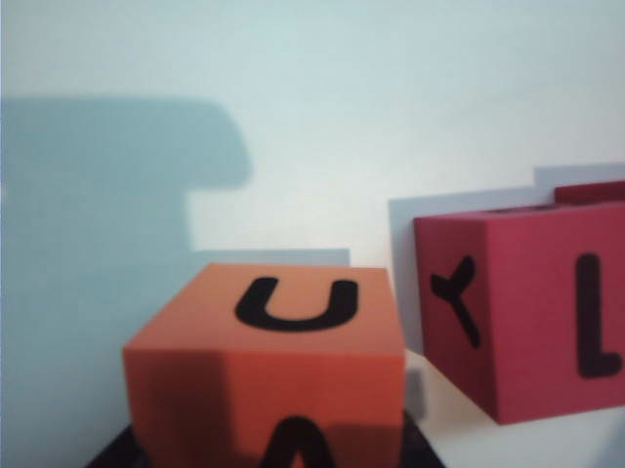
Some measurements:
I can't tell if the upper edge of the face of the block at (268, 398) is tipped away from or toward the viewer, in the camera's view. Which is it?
toward the viewer
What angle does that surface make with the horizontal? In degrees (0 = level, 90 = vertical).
9 degrees
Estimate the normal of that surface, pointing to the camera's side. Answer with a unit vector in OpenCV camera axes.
(-0.03, 0.15, -0.99)
